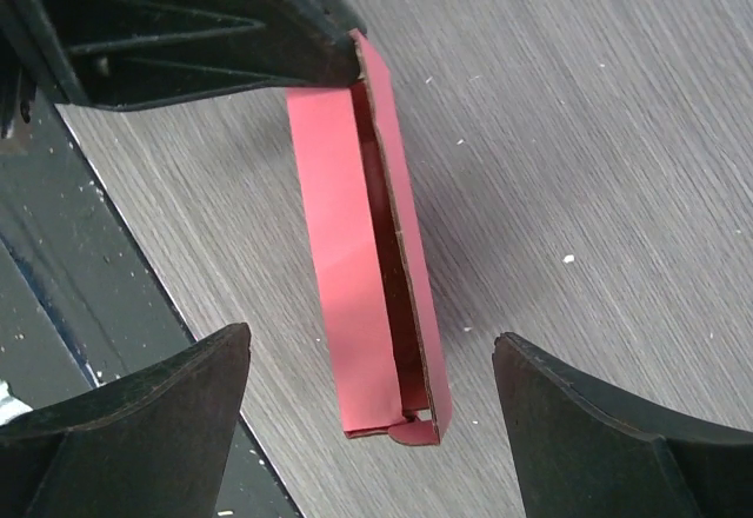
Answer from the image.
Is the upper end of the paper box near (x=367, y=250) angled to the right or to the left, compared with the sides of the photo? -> Left
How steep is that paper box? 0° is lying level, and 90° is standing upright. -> 1 degree
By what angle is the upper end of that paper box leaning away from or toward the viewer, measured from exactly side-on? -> 1 degree toward
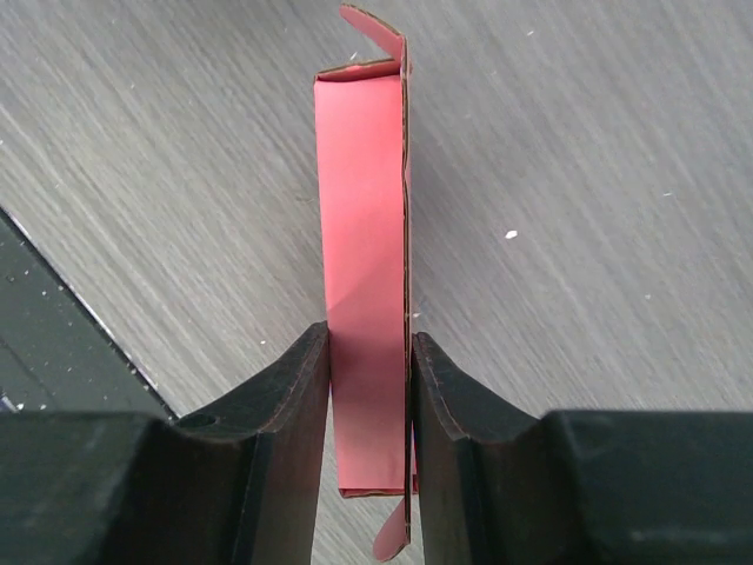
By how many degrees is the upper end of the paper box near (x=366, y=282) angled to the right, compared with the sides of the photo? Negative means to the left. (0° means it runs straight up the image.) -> -2
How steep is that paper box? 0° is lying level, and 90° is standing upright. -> 5 degrees
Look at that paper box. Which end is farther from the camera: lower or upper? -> Lower
